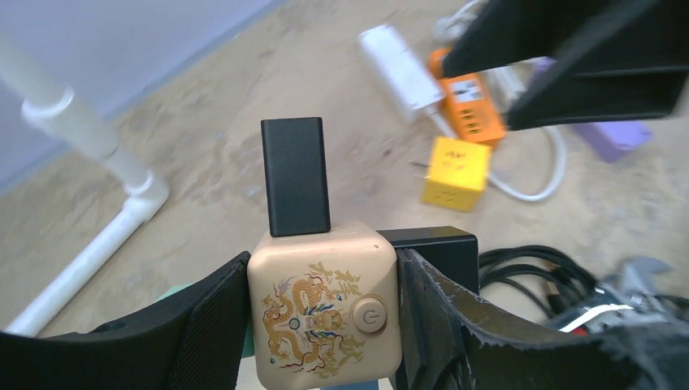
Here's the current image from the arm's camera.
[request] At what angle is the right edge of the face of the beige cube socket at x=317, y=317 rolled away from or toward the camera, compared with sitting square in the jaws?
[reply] Away by 5°
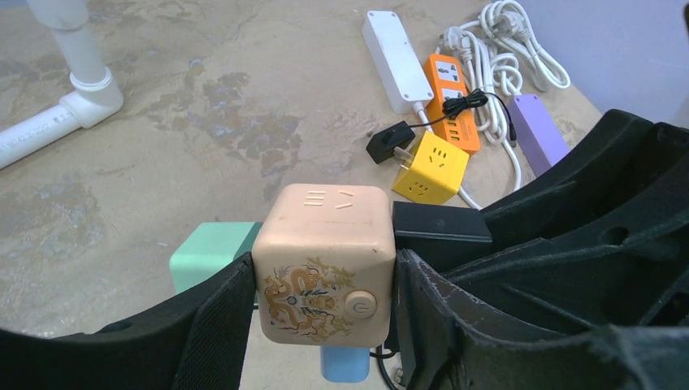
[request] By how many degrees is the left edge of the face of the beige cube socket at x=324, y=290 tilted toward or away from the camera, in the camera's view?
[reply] Away by 6°
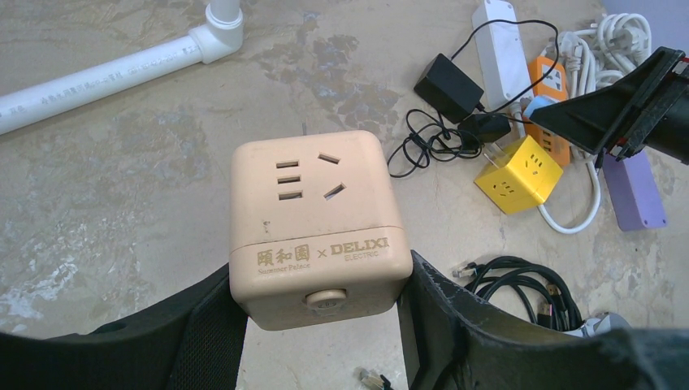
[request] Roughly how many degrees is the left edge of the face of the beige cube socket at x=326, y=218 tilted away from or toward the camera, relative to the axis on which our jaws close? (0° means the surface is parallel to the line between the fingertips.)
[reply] Toward by 2°
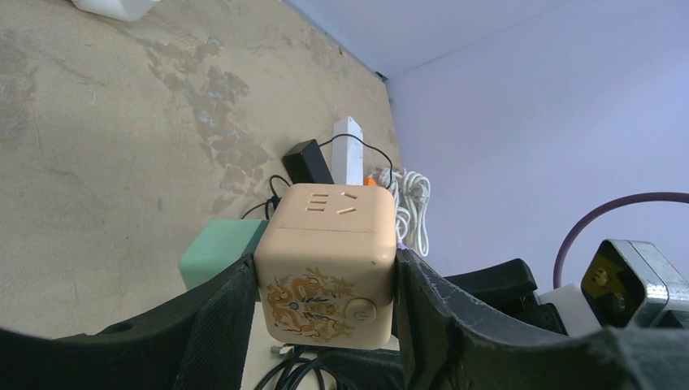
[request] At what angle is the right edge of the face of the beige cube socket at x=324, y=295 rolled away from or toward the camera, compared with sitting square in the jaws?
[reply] Toward by 5°
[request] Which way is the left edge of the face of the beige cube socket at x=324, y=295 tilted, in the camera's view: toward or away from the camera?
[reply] Away
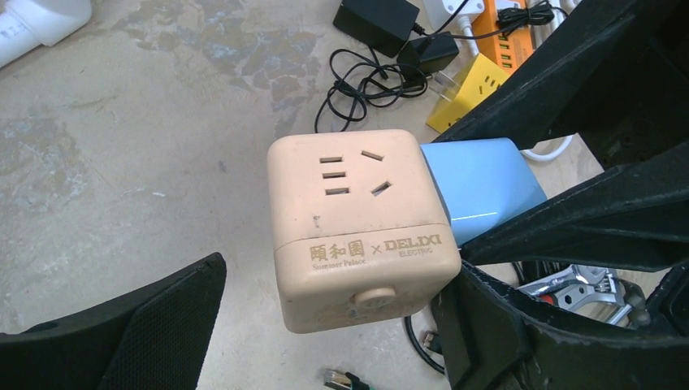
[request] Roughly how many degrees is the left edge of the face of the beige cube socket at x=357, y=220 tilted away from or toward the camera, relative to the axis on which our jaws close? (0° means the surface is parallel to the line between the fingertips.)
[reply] Toward by 8°
